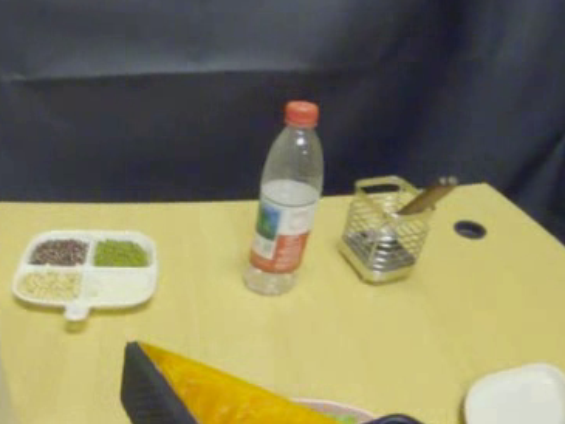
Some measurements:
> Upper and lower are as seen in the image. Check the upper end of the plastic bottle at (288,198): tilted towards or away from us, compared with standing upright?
away
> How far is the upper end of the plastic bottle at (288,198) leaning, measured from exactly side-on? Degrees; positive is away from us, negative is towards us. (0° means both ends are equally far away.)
-17
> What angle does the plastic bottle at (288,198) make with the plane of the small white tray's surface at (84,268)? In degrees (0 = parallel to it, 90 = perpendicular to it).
79°
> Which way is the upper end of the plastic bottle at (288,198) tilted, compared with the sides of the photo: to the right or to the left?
right
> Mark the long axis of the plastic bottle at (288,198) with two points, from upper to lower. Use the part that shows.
(299,101) and (268,294)
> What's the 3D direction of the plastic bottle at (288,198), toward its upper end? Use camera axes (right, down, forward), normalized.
[0.13, -0.94, -0.32]
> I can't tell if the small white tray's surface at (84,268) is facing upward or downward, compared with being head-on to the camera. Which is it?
up
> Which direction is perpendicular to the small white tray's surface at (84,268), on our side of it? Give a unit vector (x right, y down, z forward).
[0.12, -0.86, -0.49]
